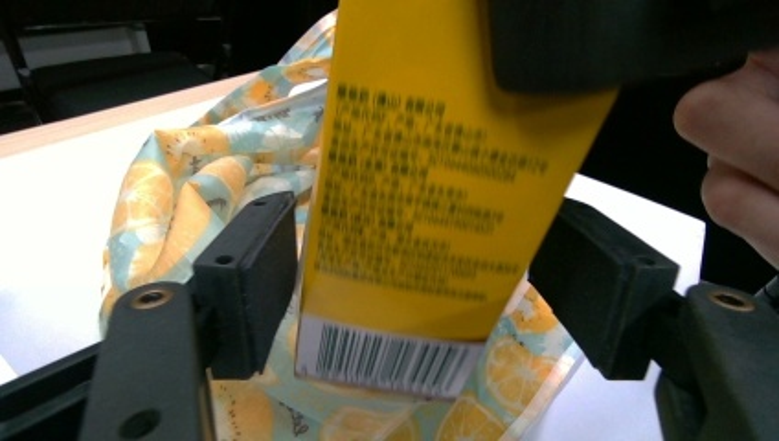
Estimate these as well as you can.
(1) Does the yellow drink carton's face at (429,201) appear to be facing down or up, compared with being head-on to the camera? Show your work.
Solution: Normal (right, down, forward): (-0.06, 0.51, -0.86)
Result: down
